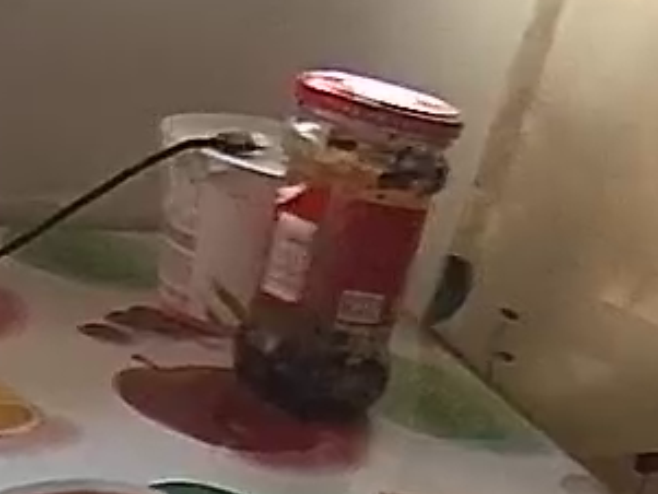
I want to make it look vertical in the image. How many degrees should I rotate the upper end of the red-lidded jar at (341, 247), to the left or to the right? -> Turn it left by 14°.
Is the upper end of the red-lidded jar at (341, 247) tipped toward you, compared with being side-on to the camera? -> Yep.
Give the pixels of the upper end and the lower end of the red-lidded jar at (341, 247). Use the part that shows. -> (383, 81) and (299, 414)
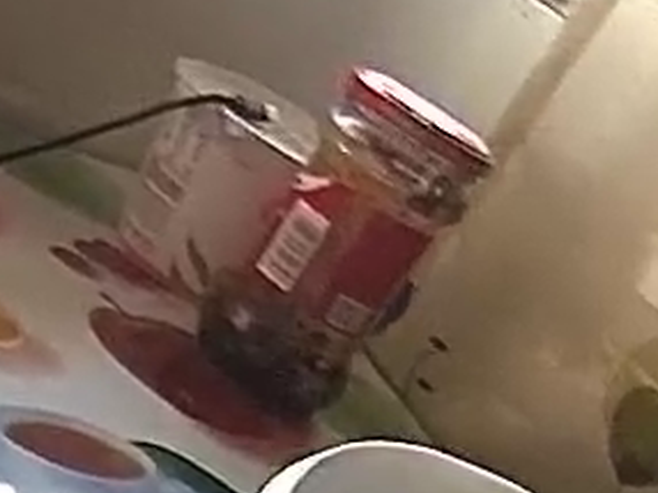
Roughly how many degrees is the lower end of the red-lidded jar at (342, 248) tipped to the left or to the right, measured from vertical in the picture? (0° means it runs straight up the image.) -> Left by 33°.
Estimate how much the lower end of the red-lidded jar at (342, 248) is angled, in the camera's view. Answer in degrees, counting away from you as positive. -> 12
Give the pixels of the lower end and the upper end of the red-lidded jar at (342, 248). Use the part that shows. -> (247, 392) and (436, 105)
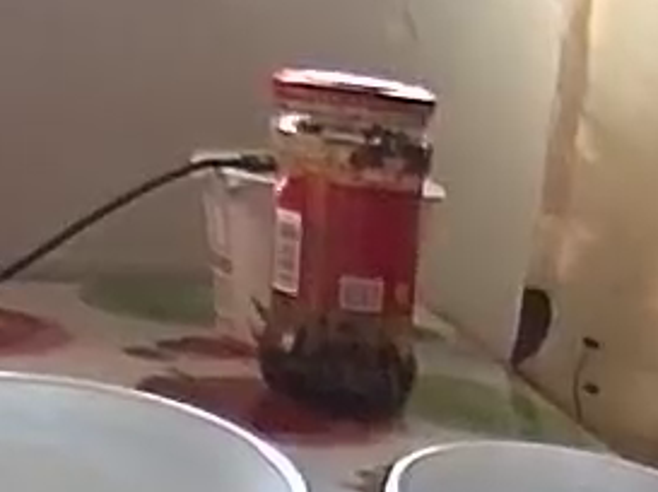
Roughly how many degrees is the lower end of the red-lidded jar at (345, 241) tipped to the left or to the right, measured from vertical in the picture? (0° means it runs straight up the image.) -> Left by 5°.
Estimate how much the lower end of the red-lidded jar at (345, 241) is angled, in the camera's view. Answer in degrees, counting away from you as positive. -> 9
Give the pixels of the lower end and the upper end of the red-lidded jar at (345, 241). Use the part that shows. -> (328, 410) and (357, 73)
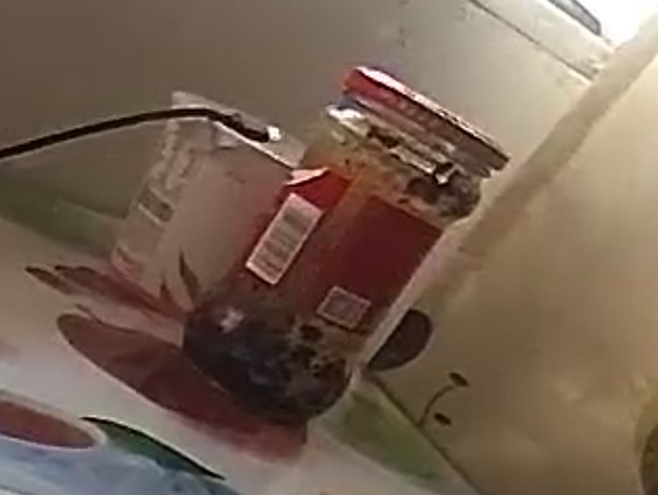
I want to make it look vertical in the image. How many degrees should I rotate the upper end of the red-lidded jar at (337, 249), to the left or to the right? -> Turn it left by 34°.
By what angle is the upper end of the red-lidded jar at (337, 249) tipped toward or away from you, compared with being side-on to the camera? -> Toward by 8°.
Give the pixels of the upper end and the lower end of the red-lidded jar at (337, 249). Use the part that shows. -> (439, 102) and (240, 401)
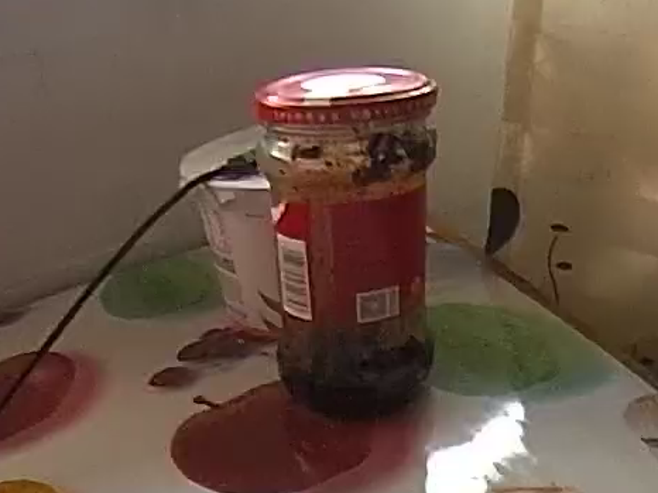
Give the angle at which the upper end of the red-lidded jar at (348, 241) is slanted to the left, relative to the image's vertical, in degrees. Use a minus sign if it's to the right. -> 1
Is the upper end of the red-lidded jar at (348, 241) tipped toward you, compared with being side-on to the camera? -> Yep.
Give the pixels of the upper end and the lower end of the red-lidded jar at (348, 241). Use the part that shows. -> (348, 68) and (352, 417)
